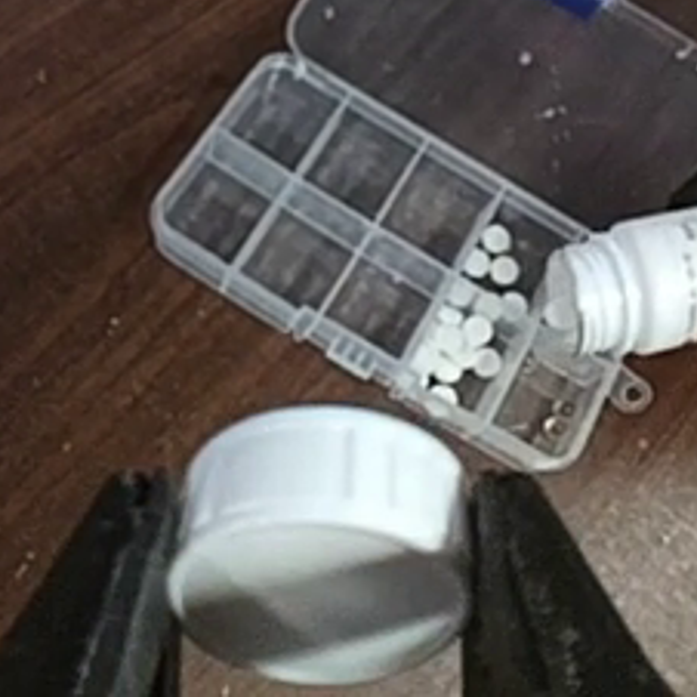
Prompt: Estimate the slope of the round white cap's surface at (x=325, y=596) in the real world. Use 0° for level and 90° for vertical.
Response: 56°

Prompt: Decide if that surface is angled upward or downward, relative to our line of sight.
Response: down

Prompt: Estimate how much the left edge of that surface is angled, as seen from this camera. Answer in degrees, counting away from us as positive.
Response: 3

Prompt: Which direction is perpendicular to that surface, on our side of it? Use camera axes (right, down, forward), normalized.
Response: (-0.01, 0.64, -0.77)

